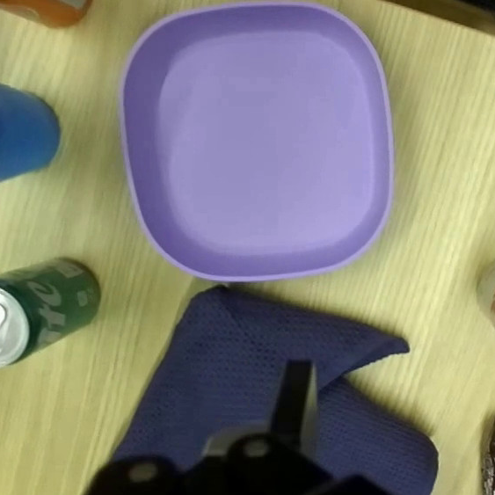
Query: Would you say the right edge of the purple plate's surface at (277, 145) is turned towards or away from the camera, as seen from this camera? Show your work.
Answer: Normal (right, down, forward): [-0.19, 0.12, -0.97]
Result: towards the camera
